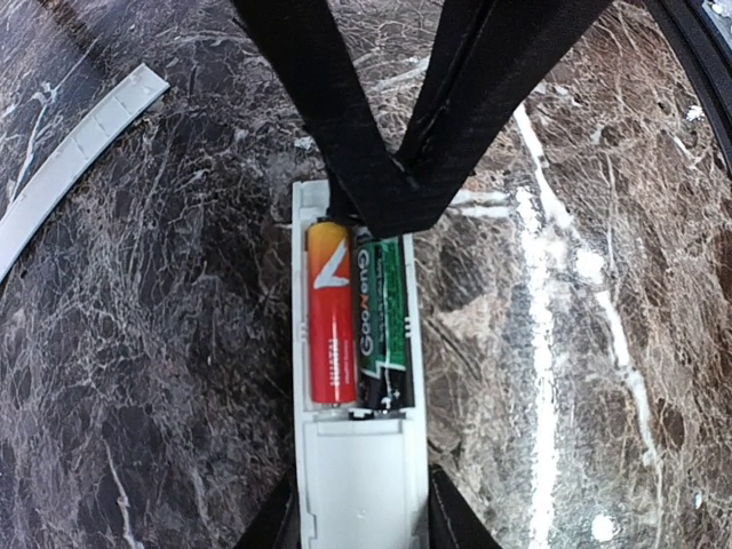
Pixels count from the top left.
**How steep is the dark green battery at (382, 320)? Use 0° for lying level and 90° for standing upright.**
0°

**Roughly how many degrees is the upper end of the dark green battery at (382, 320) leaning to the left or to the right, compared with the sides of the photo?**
left by 1°

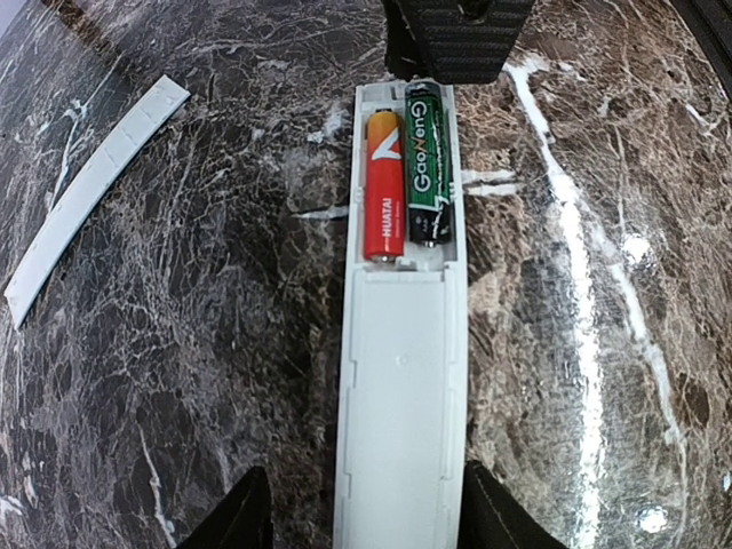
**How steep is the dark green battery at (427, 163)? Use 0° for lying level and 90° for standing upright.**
15°

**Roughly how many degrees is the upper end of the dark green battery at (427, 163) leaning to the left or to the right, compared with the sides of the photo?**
left by 2°

